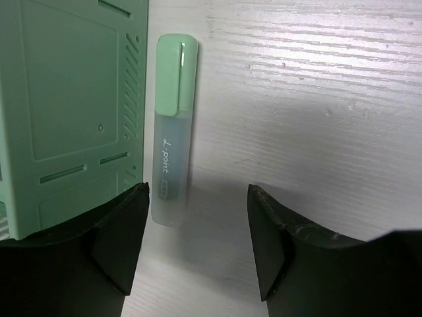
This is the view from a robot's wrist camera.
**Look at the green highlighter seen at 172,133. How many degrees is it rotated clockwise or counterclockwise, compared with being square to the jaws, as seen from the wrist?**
CW by 8°

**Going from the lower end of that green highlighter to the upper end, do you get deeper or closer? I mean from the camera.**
Closer

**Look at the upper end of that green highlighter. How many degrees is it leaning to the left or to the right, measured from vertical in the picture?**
Right by 5°

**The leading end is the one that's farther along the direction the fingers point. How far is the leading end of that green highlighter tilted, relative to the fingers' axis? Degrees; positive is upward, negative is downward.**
56

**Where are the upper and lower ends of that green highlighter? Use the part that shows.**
181,34 and 164,226

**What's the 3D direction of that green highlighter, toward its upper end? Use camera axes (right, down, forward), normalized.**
(0.12, -0.95, -0.27)

